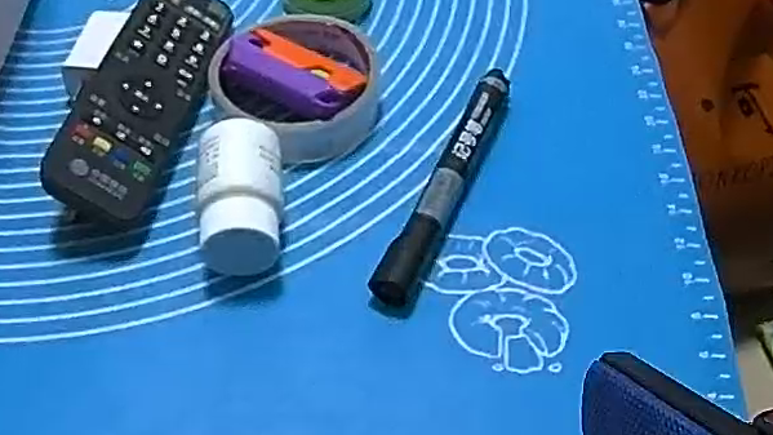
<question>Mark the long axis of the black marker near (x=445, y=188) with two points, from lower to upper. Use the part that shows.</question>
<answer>(x=385, y=305) and (x=503, y=71)</answer>
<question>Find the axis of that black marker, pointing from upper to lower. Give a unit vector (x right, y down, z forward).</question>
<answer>x=-0.39, y=0.71, z=-0.59</answer>
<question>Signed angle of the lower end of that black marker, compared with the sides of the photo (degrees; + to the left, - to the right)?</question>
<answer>27</answer>
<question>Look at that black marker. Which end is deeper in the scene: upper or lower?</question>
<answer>upper</answer>
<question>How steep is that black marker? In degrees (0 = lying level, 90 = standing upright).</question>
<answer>1 degree</answer>
